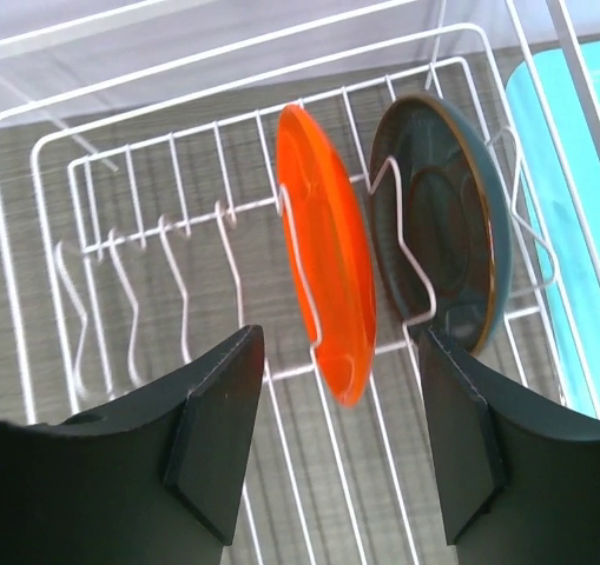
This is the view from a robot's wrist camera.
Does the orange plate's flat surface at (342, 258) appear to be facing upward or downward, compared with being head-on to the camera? downward
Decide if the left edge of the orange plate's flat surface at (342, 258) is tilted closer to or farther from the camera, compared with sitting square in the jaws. farther from the camera
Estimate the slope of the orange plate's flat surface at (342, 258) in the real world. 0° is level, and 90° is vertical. 73 degrees
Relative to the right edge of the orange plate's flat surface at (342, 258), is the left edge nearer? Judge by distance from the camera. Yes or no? no
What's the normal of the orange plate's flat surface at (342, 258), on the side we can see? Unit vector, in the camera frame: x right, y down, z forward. [-0.97, 0.20, -0.16]
